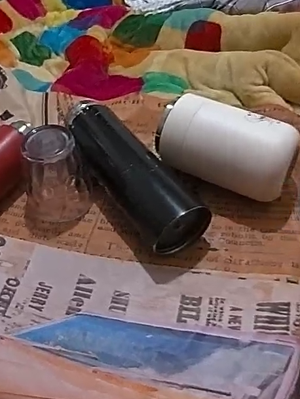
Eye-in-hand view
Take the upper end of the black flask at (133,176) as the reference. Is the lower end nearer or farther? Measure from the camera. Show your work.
Ends: lower (194,243); upper (74,107)
Axis, upper to lower (right, down, forward): (0.55, 0.64, -0.54)
Result: Nearer

